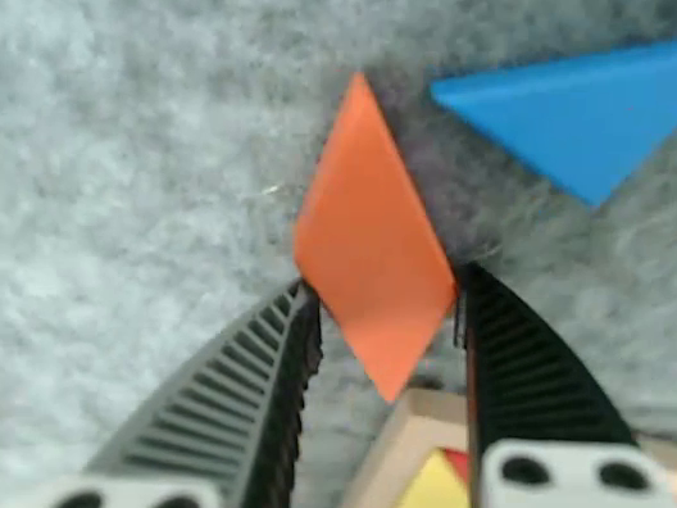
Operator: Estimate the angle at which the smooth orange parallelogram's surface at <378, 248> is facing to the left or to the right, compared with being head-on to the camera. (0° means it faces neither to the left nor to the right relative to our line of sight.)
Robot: Left by 3 degrees.
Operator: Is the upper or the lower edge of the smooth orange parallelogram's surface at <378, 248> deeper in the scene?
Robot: Lower.
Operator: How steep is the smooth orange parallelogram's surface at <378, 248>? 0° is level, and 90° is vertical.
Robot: 0 degrees.
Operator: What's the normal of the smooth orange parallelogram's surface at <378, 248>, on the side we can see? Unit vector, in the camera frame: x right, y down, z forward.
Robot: (-0.10, 0.61, -0.79)
